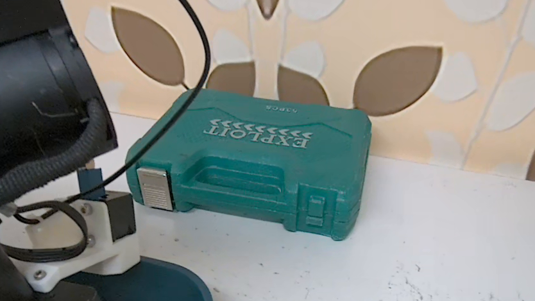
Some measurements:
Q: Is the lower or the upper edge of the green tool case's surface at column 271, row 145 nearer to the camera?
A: lower
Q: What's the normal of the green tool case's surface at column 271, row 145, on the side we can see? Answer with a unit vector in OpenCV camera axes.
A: [0.03, -0.89, -0.46]
